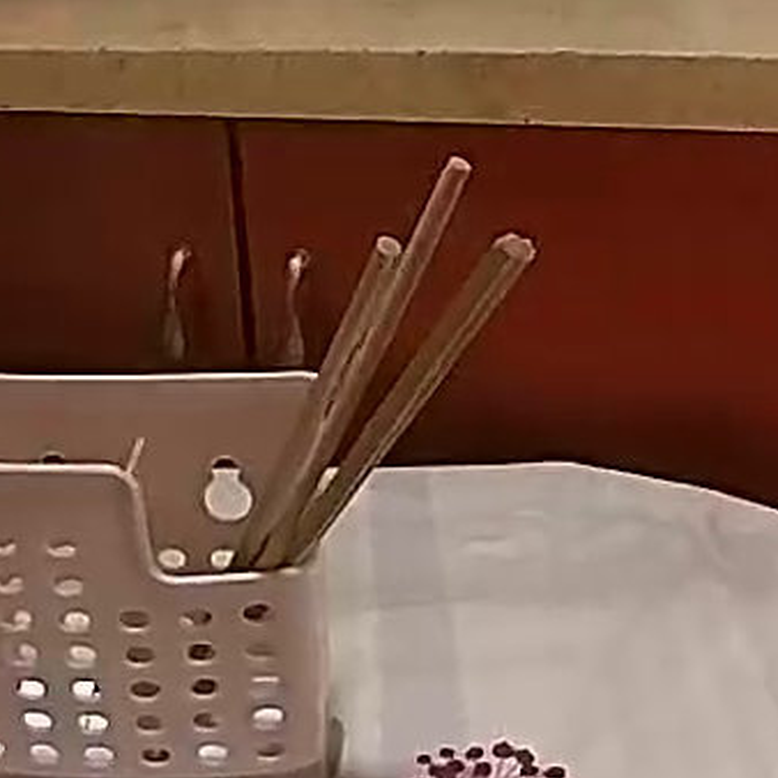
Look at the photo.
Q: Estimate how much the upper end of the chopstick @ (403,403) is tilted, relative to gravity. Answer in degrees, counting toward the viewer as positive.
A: 18
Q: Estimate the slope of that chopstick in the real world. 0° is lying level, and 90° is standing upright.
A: 56 deg
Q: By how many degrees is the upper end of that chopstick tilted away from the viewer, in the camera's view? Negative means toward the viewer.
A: -37
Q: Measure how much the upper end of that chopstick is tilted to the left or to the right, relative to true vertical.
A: right by 31 deg
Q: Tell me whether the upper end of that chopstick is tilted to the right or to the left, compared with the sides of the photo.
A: right
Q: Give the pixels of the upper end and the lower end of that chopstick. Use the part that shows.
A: (524,236) and (280,567)
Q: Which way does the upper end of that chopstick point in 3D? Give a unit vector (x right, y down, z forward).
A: [0.47, -0.66, -0.59]
